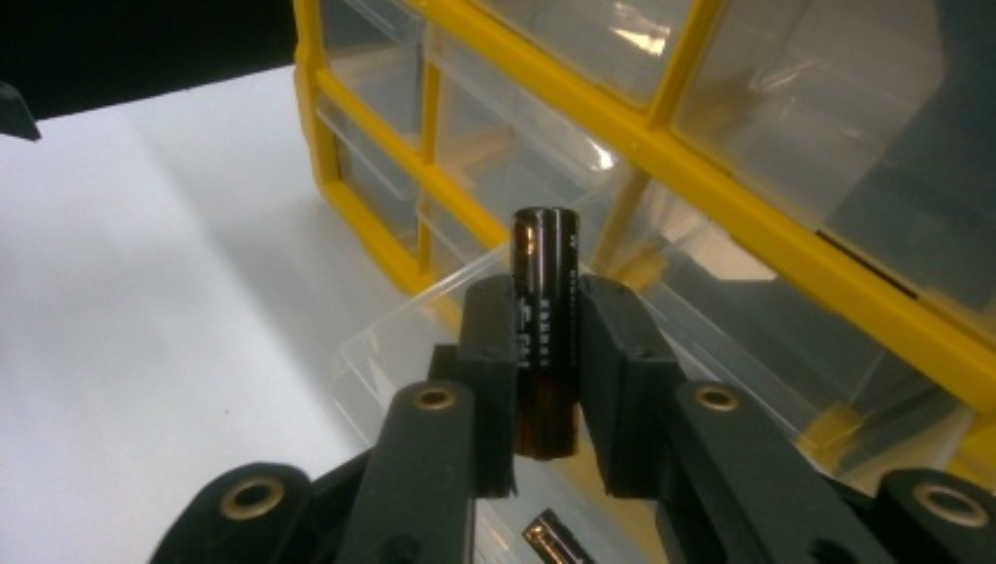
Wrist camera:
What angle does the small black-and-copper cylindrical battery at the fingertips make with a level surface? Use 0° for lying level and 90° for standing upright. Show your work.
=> Ends: lower x=553, y=459; upper x=543, y=207
Axis, upper to lower (right, down, forward): [0.04, 1.00, -0.01]
Up: [0.14, -0.63, -0.76]
Result: 38°
